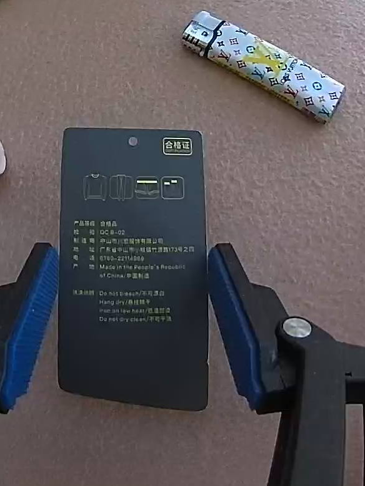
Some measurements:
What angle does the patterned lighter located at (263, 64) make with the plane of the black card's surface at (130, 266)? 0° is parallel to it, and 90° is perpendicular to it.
9°.
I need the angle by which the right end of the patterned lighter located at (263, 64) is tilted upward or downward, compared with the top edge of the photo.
Down by 29°.
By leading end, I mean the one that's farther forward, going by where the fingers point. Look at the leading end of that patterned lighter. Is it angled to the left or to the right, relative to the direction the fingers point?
Left.
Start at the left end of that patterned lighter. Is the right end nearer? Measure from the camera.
Yes.
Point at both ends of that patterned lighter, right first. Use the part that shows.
(336, 108) and (187, 24)
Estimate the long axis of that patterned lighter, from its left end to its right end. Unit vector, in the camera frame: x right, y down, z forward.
[0.80, 0.59, -0.12]
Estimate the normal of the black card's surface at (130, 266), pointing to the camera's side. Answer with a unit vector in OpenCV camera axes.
[0.08, -0.06, -0.99]
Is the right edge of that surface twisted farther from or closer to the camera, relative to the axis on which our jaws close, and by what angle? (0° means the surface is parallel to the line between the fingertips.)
Closer by 3°.
